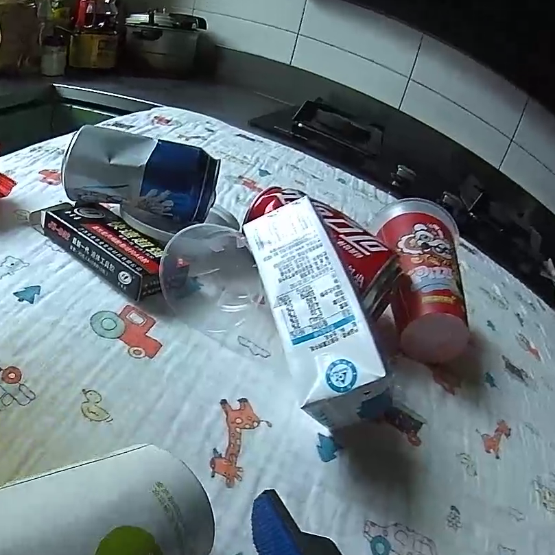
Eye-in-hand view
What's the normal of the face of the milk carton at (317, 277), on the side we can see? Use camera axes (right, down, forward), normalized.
(-0.37, -0.42, -0.83)

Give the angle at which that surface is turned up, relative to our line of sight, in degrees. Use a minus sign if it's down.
26

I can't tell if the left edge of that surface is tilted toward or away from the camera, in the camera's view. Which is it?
away

